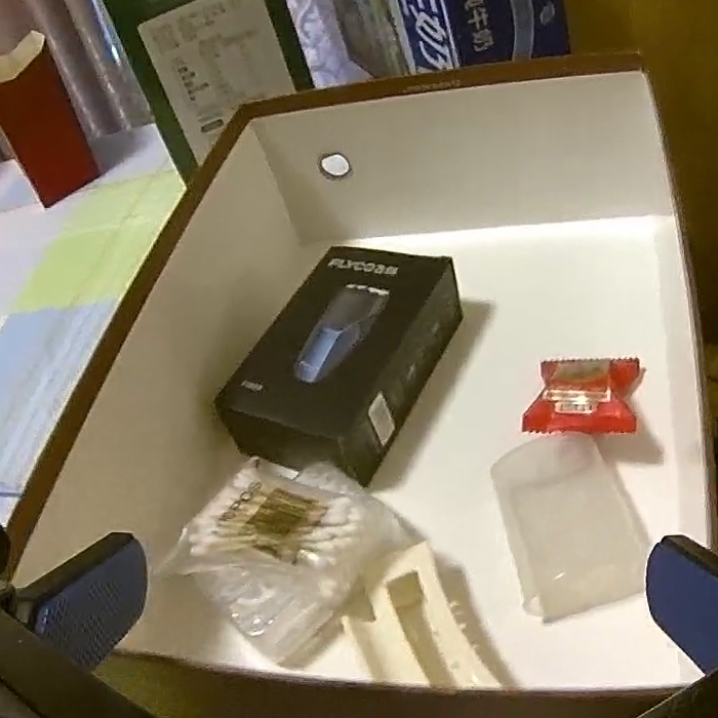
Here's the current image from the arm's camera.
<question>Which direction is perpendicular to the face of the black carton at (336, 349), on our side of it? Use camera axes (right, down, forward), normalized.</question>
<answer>(-0.25, -0.66, -0.71)</answer>
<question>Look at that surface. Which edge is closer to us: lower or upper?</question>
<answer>The lower edge.</answer>
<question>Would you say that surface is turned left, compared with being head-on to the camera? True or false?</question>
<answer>True.</answer>
